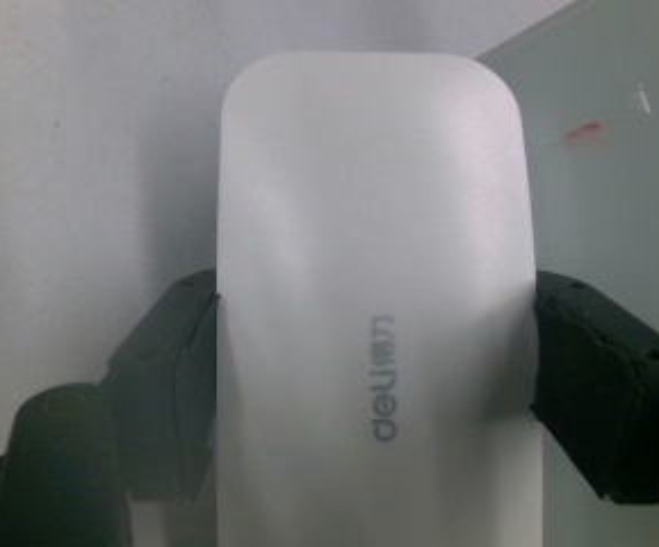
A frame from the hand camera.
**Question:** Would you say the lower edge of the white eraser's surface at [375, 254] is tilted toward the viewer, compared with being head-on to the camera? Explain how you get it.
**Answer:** Normal (right, down, forward): (0.03, -0.21, -0.98)
Result: Yes.

